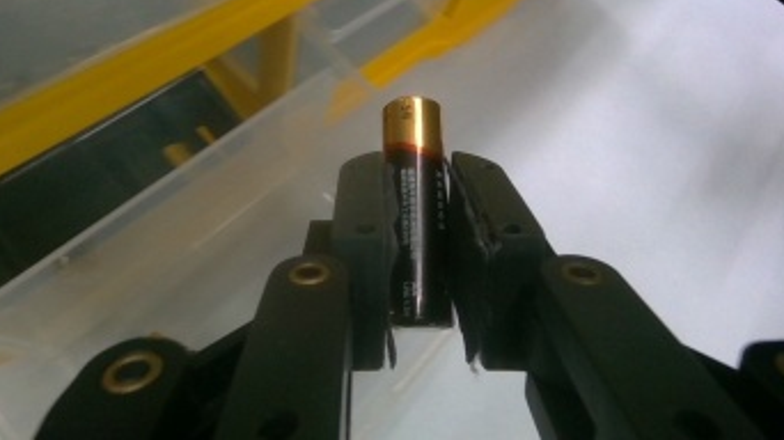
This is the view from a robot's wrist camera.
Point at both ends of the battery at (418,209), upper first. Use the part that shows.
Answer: (412,96) and (423,326)
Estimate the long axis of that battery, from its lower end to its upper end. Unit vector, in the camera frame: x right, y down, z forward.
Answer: (-0.03, -0.99, 0.11)
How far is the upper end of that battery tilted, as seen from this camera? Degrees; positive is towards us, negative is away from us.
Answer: -8
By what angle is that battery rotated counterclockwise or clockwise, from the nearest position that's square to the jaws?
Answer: 2 degrees counterclockwise
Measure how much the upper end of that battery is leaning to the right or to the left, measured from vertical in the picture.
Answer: 3 degrees to the left
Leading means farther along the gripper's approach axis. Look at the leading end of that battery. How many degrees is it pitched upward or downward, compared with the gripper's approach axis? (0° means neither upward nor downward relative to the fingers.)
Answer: 60 degrees upward
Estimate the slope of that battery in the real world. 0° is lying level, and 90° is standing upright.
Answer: 12 degrees
